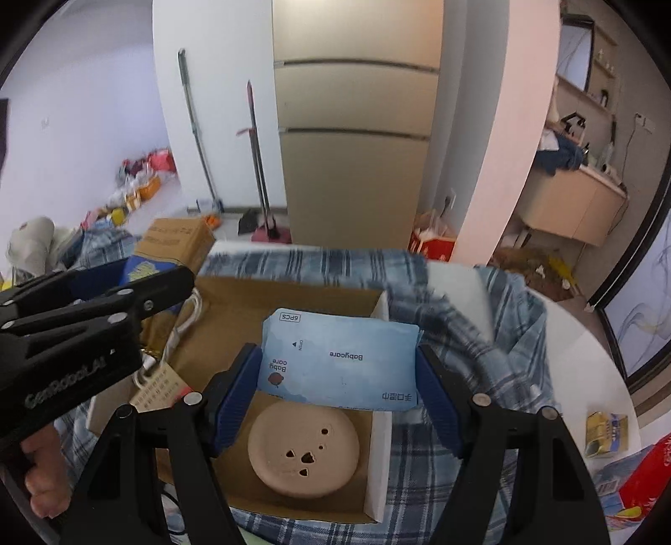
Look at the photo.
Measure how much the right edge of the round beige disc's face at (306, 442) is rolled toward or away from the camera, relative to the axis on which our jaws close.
2 degrees away
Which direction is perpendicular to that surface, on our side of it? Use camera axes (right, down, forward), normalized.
(0.04, -0.67, -0.74)
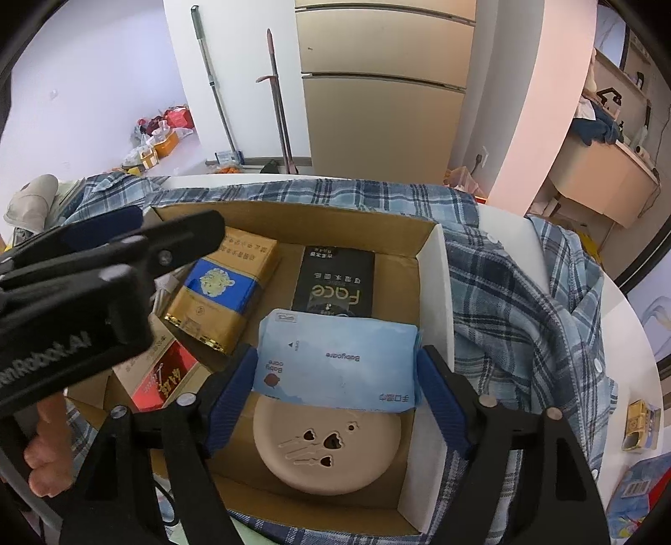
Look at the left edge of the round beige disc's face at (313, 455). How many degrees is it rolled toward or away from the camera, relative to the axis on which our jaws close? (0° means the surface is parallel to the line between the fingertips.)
1 degree away
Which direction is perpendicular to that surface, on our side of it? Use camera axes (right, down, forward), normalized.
(0.00, -0.55, -0.83)
